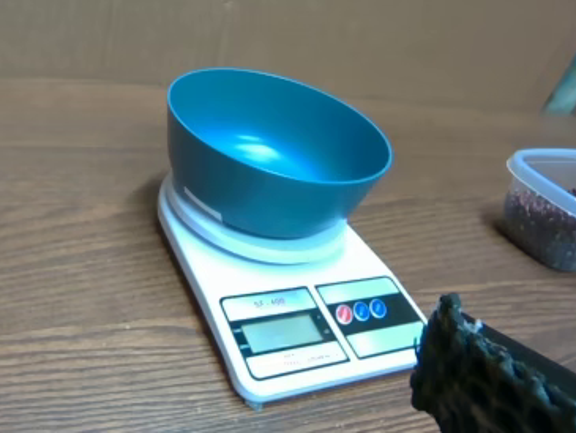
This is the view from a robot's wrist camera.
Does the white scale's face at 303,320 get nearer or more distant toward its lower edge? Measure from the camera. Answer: Nearer
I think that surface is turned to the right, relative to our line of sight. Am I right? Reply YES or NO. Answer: YES
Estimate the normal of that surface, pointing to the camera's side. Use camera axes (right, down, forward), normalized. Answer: (0.36, -0.71, -0.60)
